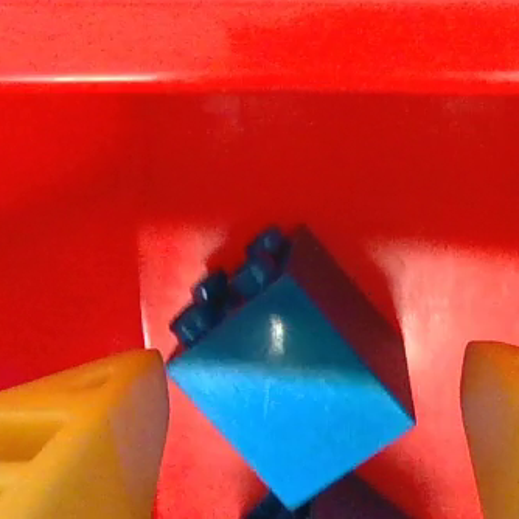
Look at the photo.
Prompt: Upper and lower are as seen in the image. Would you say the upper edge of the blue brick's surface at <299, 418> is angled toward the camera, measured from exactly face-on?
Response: Yes.

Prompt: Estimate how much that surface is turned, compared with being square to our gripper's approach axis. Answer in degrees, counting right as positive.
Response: -6

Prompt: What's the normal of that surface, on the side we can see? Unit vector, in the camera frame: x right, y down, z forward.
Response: [-0.18, 0.24, -0.95]

